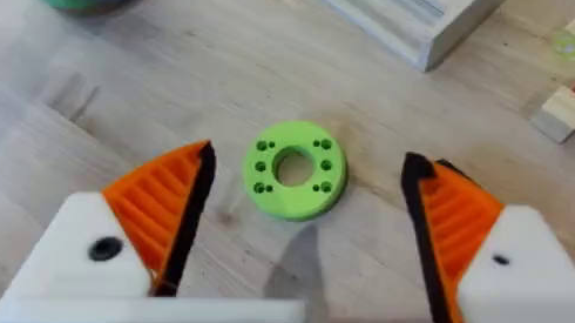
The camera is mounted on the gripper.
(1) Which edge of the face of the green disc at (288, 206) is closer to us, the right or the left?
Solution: The right edge.
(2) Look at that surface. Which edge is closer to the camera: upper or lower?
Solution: The lower edge.
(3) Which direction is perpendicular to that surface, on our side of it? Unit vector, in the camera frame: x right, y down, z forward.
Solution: x=-0.18, y=-0.34, z=-0.93
